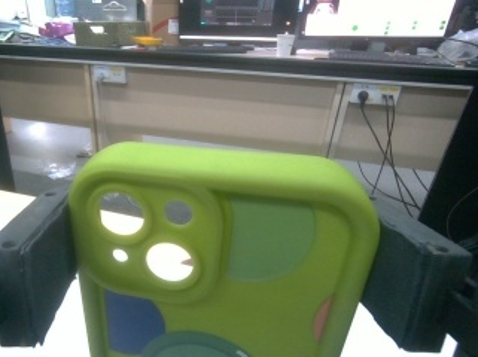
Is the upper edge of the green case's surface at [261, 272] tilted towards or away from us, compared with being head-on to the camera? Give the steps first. Normal (right, down, forward): (0.04, 0.28, -0.96)
Result: towards
